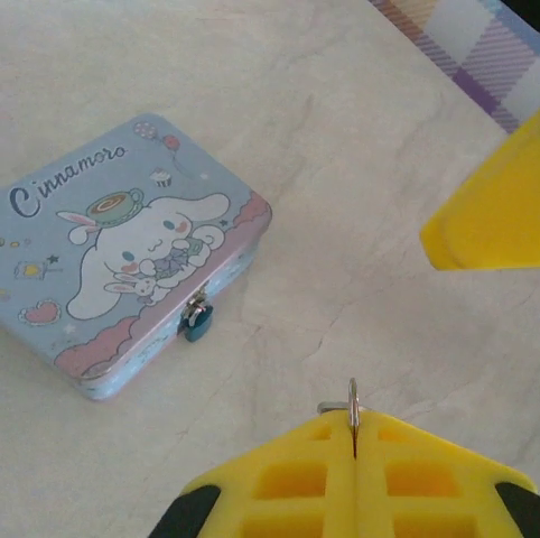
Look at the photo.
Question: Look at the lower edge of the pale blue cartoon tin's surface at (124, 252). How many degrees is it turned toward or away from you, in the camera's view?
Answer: Toward me by 29 degrees.

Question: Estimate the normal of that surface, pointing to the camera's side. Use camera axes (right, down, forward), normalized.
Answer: x=0.22, y=-0.45, z=-0.87

